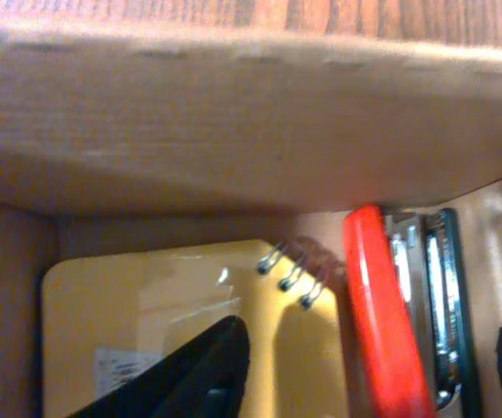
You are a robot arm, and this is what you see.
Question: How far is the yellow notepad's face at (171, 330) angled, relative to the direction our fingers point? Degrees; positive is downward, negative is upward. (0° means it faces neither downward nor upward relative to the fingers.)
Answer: -36

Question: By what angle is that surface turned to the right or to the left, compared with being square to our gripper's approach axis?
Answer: 19 degrees right

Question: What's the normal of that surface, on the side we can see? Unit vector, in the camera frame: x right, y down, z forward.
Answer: (-0.03, -0.19, -0.98)

